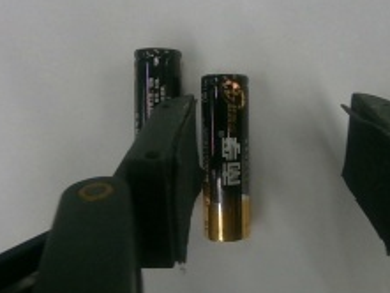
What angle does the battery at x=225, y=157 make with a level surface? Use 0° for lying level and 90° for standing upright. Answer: 2 degrees
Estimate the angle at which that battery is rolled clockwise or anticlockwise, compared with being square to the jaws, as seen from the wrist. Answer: anticlockwise by 2 degrees
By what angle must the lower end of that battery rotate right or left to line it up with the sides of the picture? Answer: turn it left by 2 degrees
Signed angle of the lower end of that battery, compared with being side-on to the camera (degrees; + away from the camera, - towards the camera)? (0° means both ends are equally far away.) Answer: 7
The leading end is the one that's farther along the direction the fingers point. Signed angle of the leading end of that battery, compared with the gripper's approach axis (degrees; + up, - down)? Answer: 75
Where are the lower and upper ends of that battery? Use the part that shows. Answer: x=227, y=241 and x=223, y=74
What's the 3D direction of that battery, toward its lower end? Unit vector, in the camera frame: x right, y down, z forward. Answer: x=0.03, y=1.00, z=0.08
